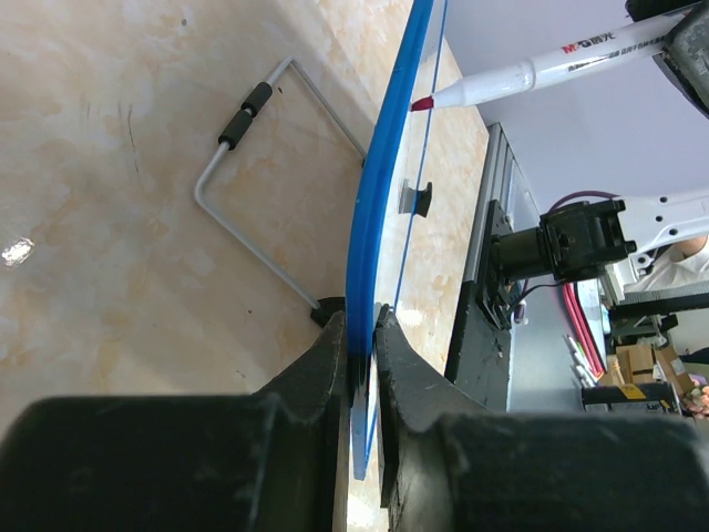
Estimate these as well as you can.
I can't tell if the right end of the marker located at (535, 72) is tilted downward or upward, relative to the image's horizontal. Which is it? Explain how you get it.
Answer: Ends: right (697, 21); left (411, 110)
Result: Up
